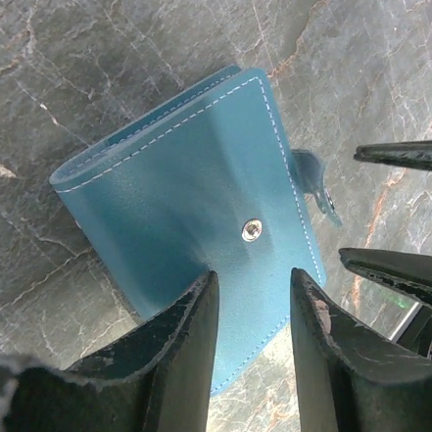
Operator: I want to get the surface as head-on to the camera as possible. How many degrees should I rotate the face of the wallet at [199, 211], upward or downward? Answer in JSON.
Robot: {"turn": "up", "degrees": 17}
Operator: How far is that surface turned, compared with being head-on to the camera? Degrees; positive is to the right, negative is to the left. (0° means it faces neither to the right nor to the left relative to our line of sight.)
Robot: 32
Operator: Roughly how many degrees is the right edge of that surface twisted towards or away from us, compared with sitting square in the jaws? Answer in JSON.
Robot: {"direction": "away", "degrees": 38}
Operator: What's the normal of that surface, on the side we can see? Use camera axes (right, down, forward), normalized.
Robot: (0.55, 0.26, -0.79)
